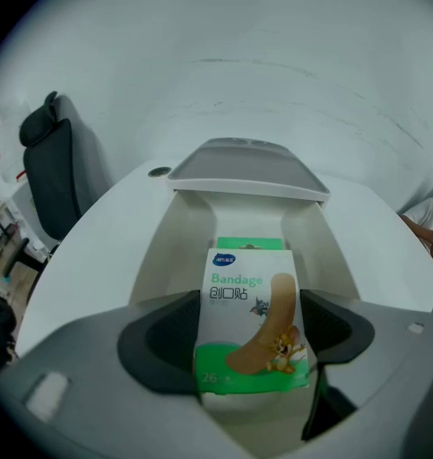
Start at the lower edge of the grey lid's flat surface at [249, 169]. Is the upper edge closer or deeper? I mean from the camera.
Deeper.

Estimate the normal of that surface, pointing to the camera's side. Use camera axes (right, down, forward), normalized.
x=-0.06, y=-0.68, z=-0.73

